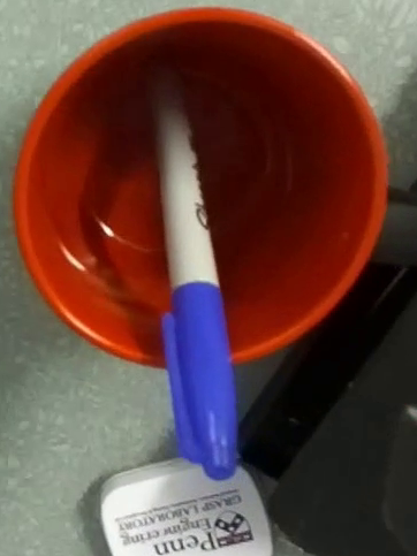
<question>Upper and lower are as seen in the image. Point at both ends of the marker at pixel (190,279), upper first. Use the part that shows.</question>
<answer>(169,74) and (212,480)</answer>
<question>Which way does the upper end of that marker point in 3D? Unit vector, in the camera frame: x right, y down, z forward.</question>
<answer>(-0.10, -0.84, 0.54)</answer>
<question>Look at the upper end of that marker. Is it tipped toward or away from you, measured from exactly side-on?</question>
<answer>away</answer>
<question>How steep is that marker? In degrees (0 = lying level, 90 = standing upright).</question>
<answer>48°</answer>
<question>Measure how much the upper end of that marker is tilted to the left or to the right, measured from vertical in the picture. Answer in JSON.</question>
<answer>{"direction": "left", "degrees": 6}</answer>
